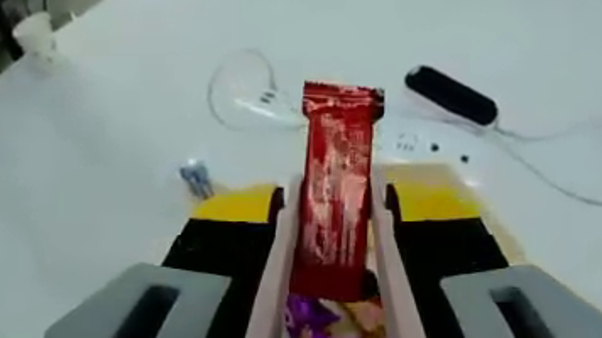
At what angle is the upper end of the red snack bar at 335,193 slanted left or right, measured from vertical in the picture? 4° right
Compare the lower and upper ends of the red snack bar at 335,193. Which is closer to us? The lower end
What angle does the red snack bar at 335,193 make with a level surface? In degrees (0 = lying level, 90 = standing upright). 17°
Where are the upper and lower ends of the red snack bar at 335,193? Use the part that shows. 342,85 and 328,299
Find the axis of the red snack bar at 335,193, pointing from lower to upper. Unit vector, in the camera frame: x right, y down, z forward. [0.10, -0.96, 0.27]
